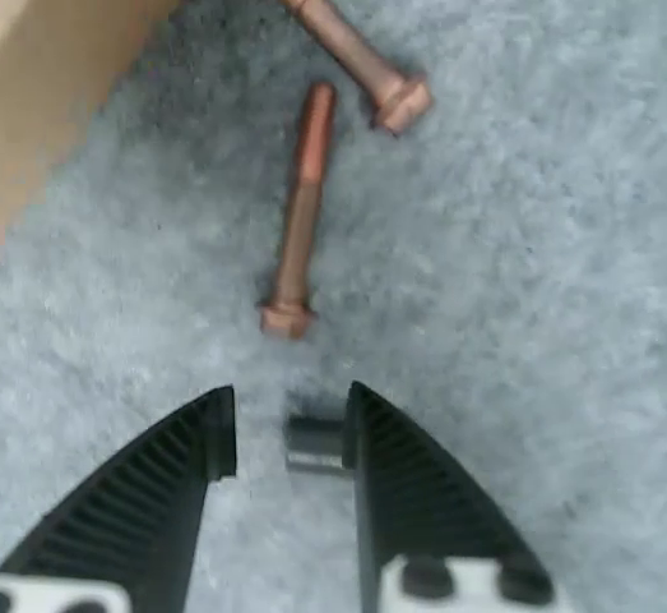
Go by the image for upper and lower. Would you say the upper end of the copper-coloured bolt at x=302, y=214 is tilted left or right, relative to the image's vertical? Right.
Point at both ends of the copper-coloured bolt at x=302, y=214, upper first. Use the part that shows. x=324, y=81 and x=283, y=337
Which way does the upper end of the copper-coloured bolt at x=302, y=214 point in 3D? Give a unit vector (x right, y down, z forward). [0.16, -0.98, -0.11]
